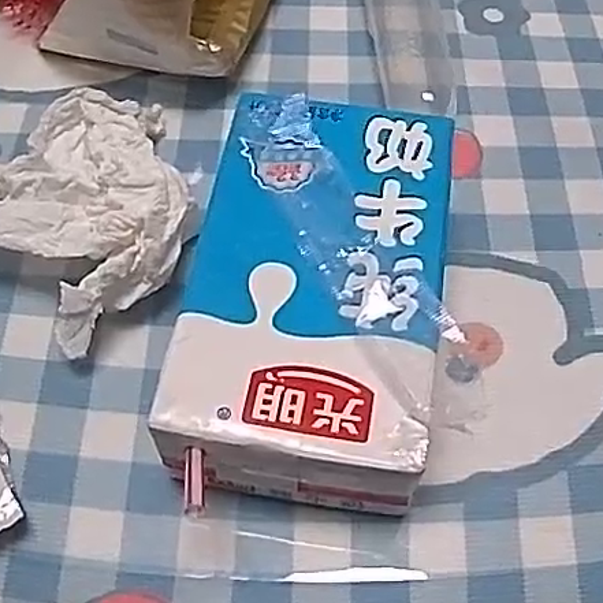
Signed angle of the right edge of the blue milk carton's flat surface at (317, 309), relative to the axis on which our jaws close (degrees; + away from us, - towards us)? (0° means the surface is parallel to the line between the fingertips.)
0

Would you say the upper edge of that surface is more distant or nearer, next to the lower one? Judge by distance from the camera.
more distant

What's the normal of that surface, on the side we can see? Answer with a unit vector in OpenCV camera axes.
[0.00, -0.48, -0.88]

